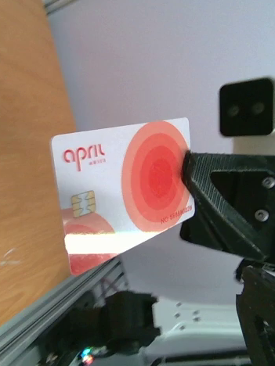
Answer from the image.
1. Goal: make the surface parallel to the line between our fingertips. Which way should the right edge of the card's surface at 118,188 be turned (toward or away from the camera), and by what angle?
Turn it toward the camera by 41°.
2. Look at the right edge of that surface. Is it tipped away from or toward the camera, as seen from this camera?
Away from the camera.
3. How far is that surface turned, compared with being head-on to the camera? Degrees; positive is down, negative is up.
5
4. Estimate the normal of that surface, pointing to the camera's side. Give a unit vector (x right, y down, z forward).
x=0.74, y=0.05, z=-0.68
